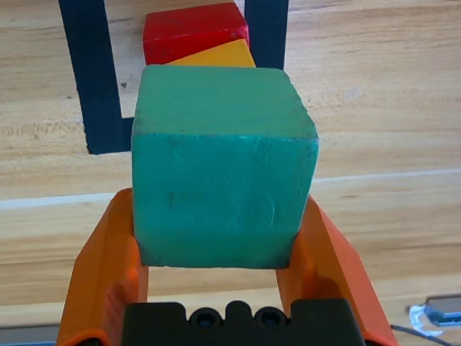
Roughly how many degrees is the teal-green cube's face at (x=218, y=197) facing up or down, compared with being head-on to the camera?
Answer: Down by 36°.
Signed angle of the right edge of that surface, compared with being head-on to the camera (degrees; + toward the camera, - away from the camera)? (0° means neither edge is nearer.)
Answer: -5
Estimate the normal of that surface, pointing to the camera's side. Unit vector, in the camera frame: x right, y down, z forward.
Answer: [0.09, 0.54, -0.84]
